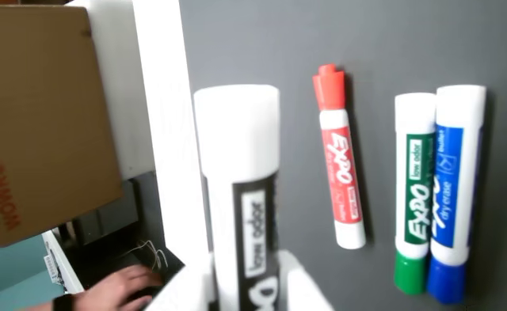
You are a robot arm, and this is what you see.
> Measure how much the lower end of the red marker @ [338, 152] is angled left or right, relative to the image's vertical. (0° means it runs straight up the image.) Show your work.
Ends: lower [352, 248]; upper [325, 64]
Result: right by 8°
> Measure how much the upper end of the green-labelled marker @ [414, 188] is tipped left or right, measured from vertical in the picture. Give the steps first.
Ends: upper [418, 93]; lower [408, 294]
Result: right by 3°
